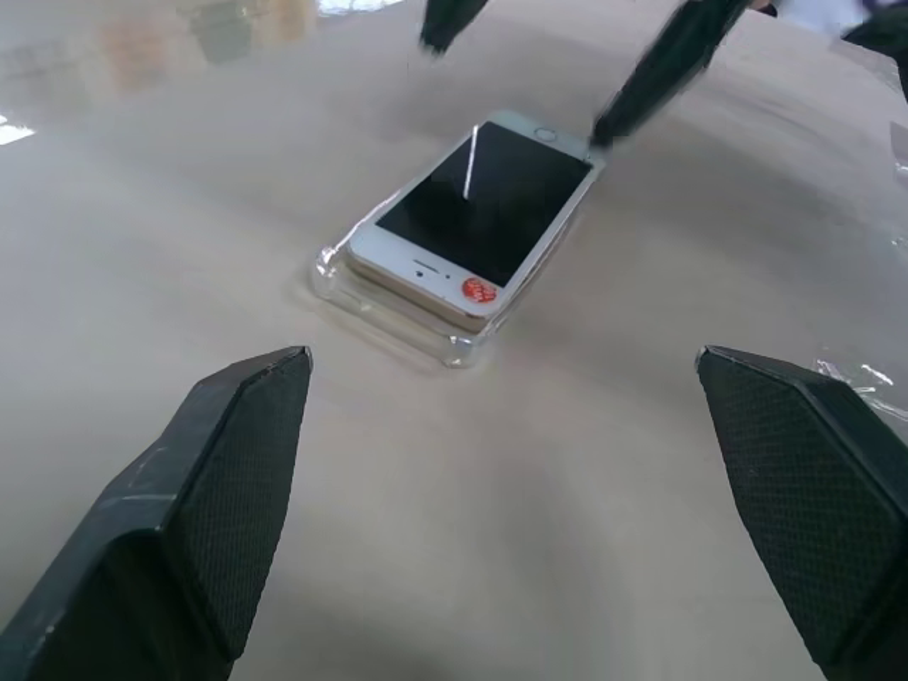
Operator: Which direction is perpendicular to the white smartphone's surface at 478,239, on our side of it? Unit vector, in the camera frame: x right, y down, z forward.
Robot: x=0.21, y=-0.63, z=-0.75
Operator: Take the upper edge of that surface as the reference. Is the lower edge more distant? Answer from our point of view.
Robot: no
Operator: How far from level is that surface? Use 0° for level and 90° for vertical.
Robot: 2 degrees
